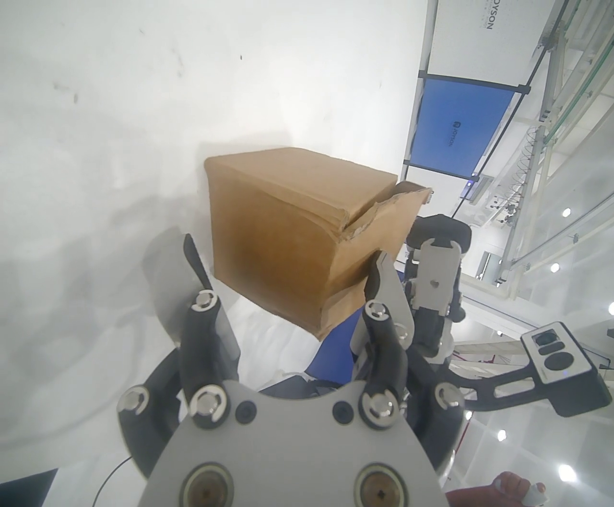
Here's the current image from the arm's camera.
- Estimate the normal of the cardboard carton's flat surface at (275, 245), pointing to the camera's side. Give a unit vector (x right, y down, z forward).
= (-0.48, 0.37, -0.79)
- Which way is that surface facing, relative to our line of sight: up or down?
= Down
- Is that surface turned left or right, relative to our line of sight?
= Left
